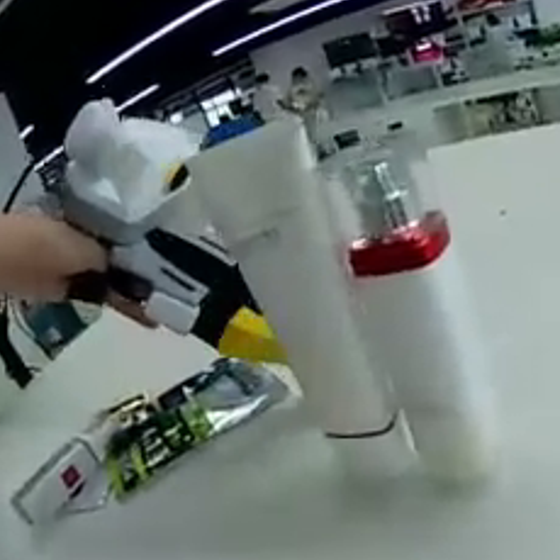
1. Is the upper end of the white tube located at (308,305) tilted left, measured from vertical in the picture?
yes
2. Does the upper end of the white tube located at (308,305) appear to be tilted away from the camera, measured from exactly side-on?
no
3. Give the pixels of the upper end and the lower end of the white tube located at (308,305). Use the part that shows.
(240,133) and (379,476)
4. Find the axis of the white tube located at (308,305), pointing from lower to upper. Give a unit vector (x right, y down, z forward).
[-0.38, -0.90, -0.20]
